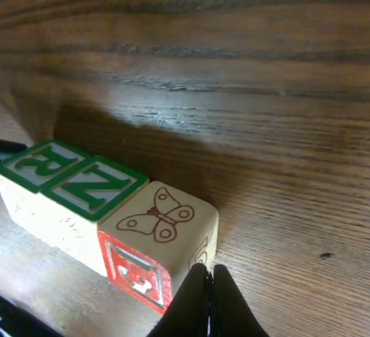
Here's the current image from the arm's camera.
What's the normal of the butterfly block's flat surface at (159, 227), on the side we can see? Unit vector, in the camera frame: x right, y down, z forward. x=-0.01, y=-0.75, z=-0.66
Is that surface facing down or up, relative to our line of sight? Up
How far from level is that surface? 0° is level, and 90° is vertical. 85°
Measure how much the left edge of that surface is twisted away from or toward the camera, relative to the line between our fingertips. 2° toward
